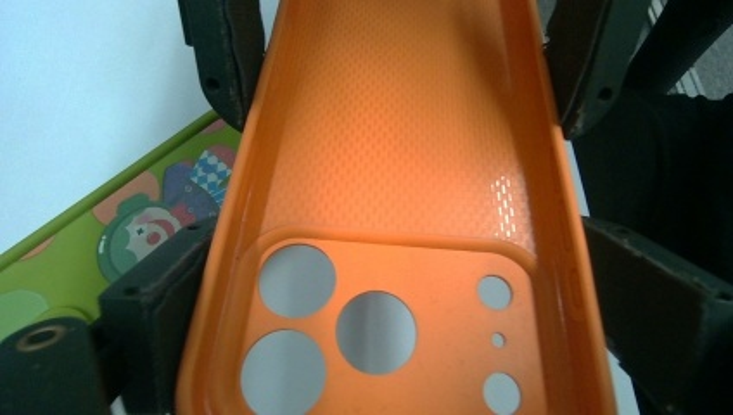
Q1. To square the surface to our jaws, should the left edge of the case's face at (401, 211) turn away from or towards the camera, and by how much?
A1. turn it 1 degree away from the camera

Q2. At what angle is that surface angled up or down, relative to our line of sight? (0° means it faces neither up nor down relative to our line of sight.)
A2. 23 degrees up

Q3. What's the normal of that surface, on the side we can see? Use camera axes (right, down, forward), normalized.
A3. [0.02, -0.41, -0.91]

